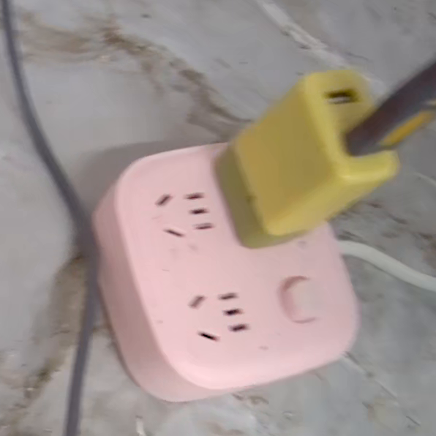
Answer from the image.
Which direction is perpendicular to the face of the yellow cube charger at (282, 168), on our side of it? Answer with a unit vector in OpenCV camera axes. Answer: x=-0.72, y=0.08, z=-0.68
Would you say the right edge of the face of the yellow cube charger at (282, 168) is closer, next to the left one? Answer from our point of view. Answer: Yes
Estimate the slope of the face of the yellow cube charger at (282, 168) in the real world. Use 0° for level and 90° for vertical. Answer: 89°
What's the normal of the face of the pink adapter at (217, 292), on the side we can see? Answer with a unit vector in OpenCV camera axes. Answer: x=0.57, y=-0.47, z=-0.68
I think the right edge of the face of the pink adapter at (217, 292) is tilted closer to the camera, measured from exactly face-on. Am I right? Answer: No
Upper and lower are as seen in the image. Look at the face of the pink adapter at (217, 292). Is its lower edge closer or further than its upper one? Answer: Closer
